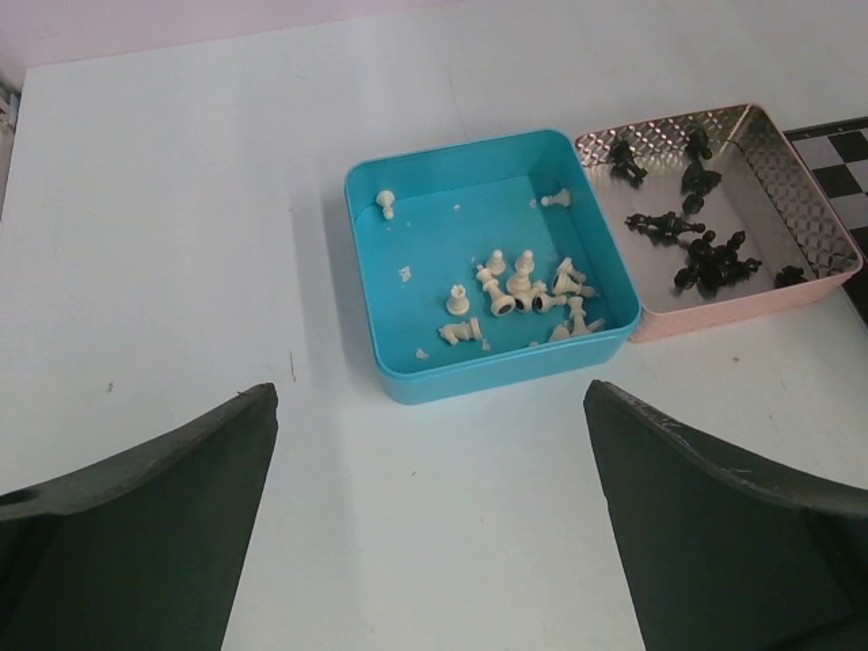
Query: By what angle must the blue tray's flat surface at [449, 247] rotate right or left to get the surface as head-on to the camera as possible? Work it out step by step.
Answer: Normal (right, down, forward): (-0.06, -0.44, -0.90)
Result: Turn it 2 degrees right
